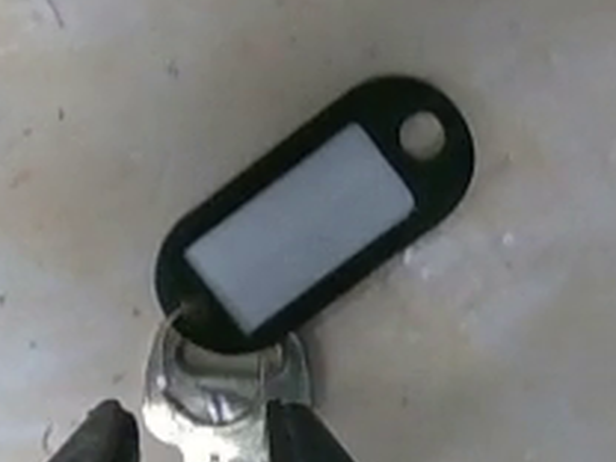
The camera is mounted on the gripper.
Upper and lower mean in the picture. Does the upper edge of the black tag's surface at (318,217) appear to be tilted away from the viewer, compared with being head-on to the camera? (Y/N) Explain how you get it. Normal (right, down, forward): (0.04, 0.25, -0.97)
Result: N
